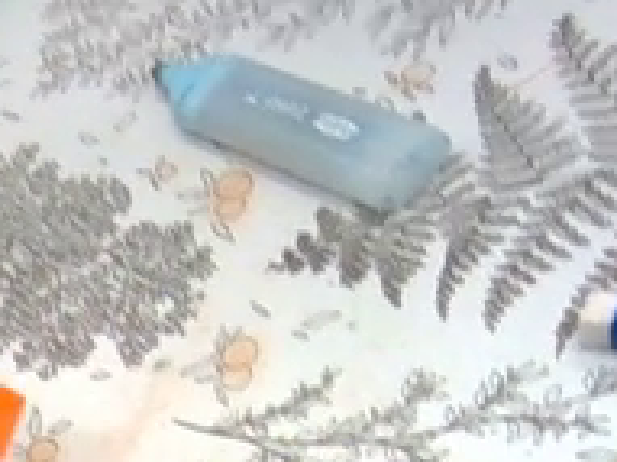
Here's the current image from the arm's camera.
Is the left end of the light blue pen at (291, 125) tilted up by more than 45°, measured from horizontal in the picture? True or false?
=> False
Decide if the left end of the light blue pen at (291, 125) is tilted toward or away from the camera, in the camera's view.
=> Away from the camera
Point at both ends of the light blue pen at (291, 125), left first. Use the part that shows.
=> (157, 71) and (432, 182)
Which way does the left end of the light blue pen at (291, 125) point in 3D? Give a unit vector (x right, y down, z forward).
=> [-0.73, -0.41, 0.55]
